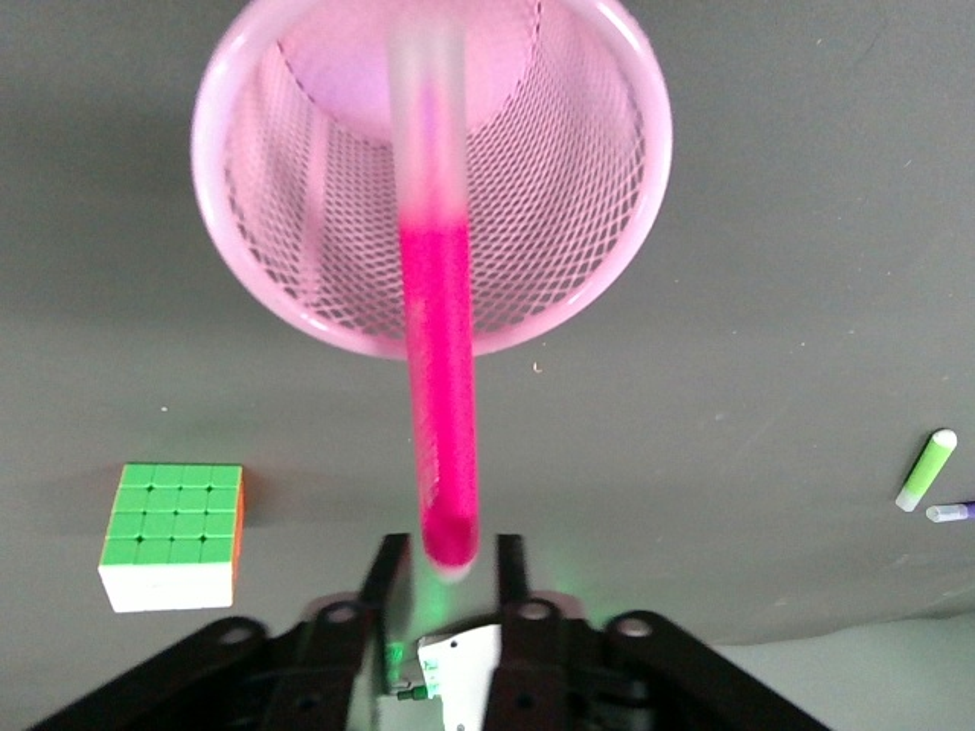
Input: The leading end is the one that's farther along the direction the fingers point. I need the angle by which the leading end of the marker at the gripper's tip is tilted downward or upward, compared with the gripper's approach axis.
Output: 69° downward
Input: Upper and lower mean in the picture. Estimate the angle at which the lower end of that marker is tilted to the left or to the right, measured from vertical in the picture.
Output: 3° to the right
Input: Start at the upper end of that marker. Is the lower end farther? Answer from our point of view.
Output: yes
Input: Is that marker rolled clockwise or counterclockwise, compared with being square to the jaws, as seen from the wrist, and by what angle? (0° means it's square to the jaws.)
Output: 0°
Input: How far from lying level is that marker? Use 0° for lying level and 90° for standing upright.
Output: 24°
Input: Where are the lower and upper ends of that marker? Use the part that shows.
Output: (454, 579) and (425, 17)
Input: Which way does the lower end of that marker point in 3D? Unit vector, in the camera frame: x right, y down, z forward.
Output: [0.02, 0.90, 0.43]
